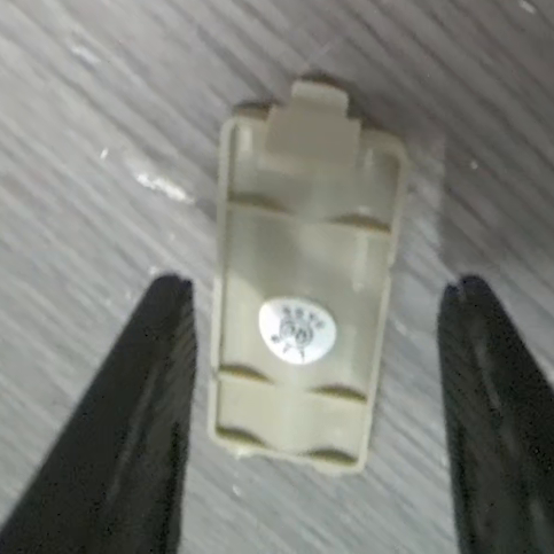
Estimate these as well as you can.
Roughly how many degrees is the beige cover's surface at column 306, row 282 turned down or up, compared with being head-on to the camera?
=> Down by 43 degrees
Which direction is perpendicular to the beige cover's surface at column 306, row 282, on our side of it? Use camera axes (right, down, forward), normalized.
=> [-0.16, 0.67, -0.73]
